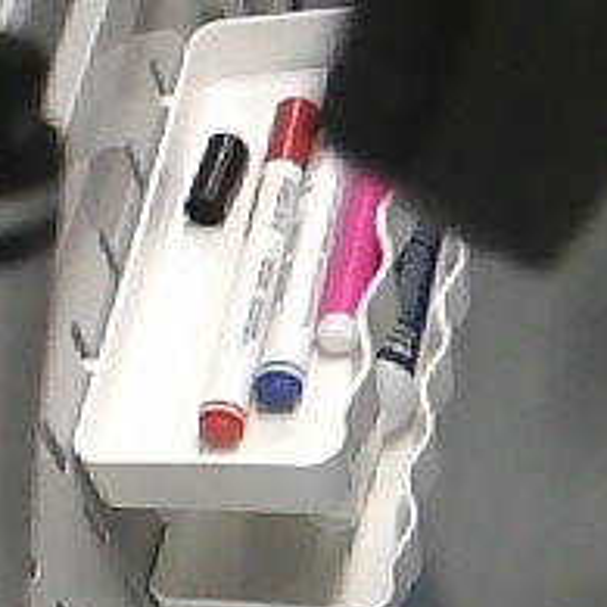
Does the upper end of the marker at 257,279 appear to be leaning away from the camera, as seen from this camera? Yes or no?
Yes.
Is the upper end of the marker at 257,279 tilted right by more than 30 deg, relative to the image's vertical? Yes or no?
No.
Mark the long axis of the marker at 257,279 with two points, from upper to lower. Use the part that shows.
303,98 and 214,447
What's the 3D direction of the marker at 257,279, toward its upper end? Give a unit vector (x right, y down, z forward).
[0.15, -0.76, 0.63]
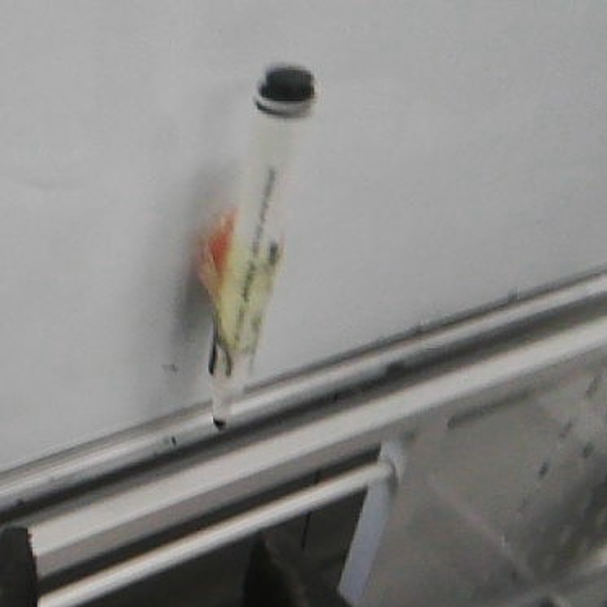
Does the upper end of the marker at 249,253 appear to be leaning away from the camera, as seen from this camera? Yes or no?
No.
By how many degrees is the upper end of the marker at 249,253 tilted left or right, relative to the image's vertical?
11 deg right.
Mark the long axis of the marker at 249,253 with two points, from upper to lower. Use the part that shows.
285,65 and 216,427
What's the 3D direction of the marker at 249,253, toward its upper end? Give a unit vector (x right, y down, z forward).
[0.19, -0.79, -0.58]
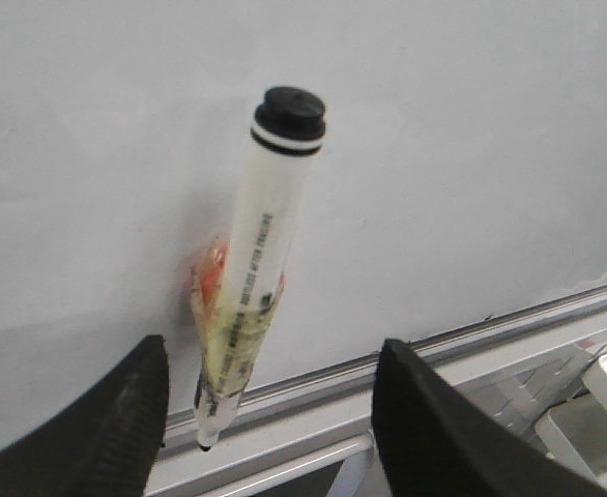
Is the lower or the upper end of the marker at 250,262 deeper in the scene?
Lower.
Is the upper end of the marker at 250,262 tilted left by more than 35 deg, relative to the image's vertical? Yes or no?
No.
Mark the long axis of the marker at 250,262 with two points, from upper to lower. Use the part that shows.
295,87 and 202,449
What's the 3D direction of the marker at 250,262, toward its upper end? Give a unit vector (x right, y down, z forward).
[0.25, -0.74, -0.62]
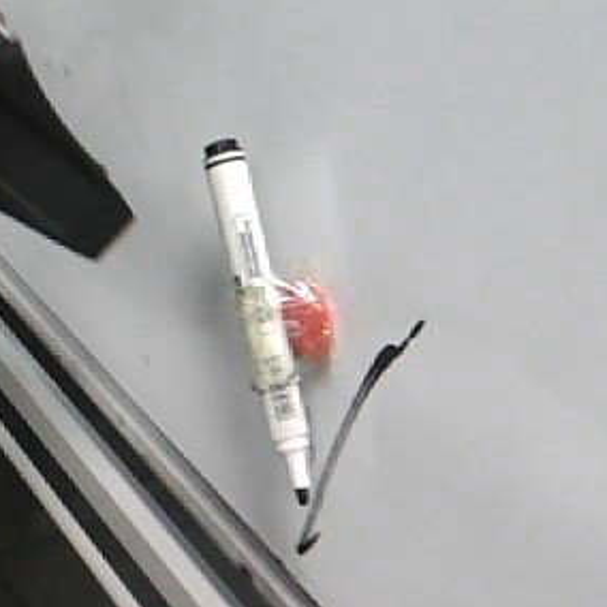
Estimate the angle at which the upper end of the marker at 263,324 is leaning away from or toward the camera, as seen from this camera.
1 deg toward.
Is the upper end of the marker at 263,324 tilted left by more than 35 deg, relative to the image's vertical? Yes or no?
No.
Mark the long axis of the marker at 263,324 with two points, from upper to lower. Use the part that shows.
220,140 and 305,503
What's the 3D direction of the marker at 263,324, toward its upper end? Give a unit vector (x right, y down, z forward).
[-0.23, -0.97, -0.01]
